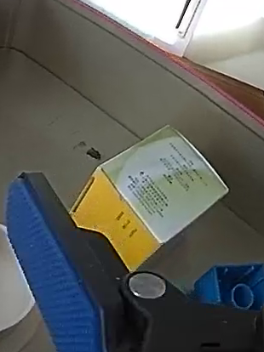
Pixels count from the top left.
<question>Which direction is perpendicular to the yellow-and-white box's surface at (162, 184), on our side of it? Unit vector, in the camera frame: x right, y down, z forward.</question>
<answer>(0.38, -0.56, -0.74)</answer>
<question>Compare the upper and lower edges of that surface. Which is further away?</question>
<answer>upper</answer>
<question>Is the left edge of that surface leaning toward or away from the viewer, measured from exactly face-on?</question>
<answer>toward</answer>
